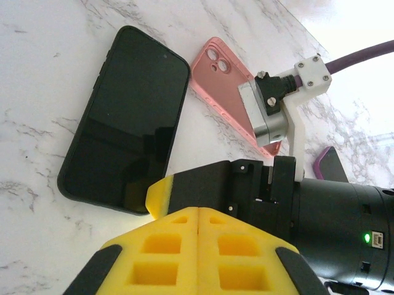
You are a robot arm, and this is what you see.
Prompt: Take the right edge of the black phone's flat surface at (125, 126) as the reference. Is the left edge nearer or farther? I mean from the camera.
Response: Nearer

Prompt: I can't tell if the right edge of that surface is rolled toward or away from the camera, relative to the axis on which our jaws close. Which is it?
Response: Away from the camera

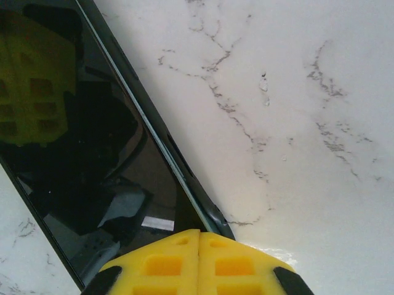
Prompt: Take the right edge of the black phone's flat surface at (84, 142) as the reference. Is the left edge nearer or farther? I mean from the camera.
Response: Farther

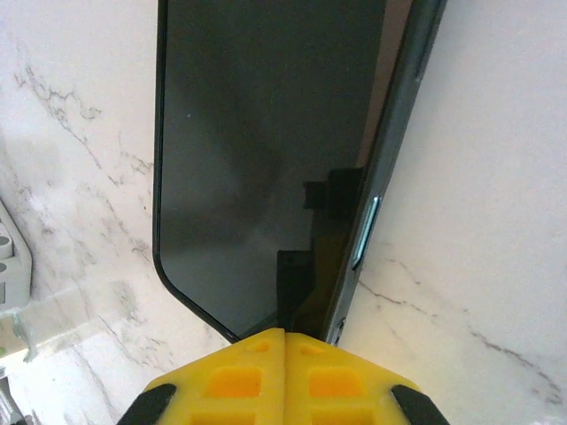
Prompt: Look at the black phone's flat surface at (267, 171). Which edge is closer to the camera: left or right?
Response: The right edge

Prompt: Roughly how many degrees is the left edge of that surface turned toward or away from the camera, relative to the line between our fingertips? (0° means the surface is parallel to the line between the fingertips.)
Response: Away from the camera by 36 degrees

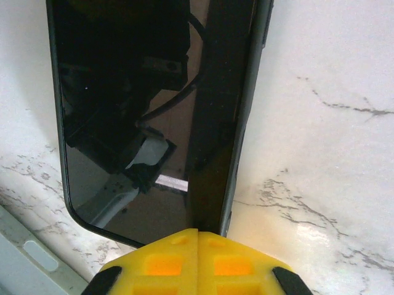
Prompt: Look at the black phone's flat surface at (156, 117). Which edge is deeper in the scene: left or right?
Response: The left edge

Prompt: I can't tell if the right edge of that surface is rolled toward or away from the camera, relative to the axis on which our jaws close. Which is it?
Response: Toward the camera

